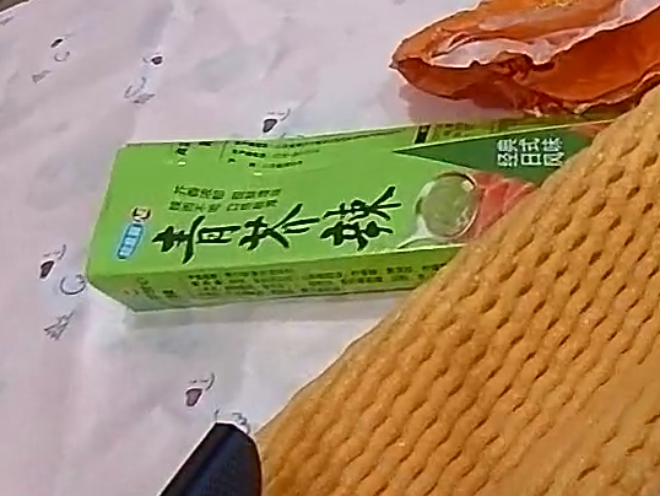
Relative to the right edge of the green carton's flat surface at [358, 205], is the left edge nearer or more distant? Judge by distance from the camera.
More distant
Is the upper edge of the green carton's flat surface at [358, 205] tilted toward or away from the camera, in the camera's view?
Away
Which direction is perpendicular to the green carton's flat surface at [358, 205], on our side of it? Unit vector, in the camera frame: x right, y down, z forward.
[-0.30, -0.72, -0.63]
